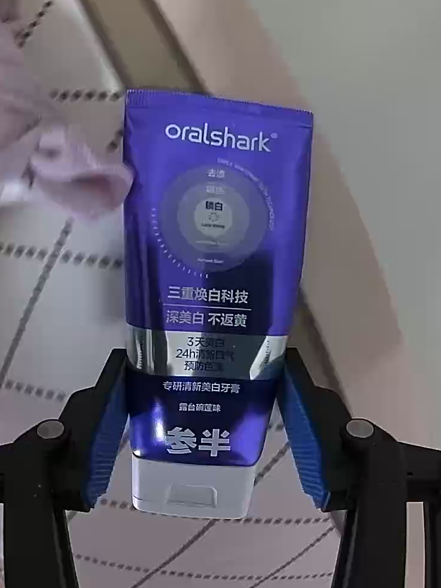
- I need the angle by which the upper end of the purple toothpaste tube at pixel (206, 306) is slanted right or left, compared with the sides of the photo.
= Right by 4°
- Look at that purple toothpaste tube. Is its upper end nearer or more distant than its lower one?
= Nearer
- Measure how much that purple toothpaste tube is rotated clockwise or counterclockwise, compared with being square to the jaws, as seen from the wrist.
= Clockwise by 4°
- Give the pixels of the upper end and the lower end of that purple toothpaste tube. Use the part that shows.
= (221, 92) and (189, 517)
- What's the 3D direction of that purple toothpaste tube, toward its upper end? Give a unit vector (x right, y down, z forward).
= (0.08, -0.97, -0.21)
